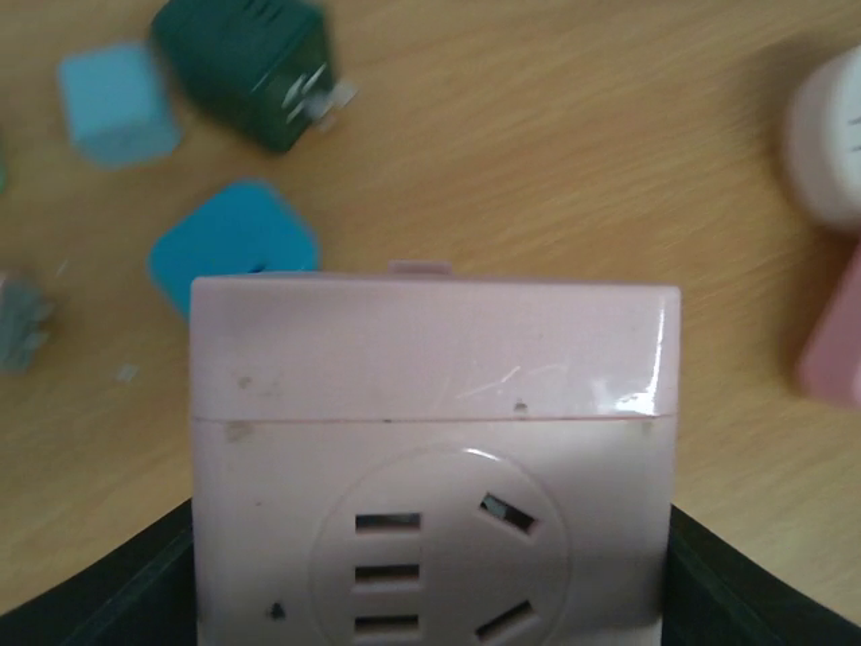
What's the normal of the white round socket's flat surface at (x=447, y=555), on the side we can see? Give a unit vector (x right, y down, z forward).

[0.09, 0.15, -0.98]

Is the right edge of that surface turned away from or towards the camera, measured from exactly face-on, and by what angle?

8 degrees away

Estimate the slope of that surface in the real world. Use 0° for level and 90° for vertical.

22 degrees

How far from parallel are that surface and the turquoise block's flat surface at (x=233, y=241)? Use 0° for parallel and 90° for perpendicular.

20 degrees

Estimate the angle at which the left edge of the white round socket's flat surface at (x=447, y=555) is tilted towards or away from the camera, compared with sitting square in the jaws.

6 degrees towards

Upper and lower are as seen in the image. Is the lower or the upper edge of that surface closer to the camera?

upper

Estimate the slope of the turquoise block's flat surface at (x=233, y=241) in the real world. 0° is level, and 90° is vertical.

2 degrees

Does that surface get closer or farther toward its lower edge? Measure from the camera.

closer

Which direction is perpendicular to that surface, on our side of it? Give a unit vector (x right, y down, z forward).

[0.09, -0.20, -0.98]

